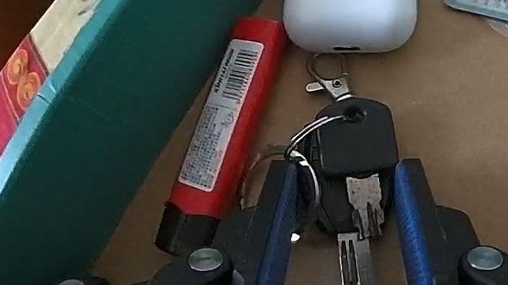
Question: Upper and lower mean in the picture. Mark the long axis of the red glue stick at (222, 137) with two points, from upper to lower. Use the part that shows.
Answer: (267, 17) and (181, 257)

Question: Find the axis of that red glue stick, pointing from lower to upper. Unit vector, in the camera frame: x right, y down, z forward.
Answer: [0.32, -0.93, 0.15]

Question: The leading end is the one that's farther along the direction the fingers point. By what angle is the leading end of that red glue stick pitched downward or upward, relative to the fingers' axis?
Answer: up by 52°

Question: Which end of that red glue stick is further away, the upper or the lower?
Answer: upper

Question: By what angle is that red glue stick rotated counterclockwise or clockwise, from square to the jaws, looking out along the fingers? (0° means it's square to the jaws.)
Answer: CW by 20°

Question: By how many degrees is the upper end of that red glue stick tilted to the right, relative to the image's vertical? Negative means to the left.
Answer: 20

